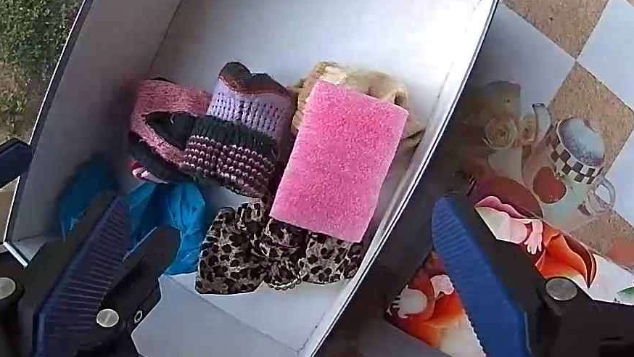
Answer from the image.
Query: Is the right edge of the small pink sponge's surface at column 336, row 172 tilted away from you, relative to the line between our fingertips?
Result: No.
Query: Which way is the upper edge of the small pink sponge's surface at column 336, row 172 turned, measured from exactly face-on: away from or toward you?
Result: Toward.
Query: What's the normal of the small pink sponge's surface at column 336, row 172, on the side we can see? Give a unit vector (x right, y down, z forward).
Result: (-0.15, 0.28, -0.95)
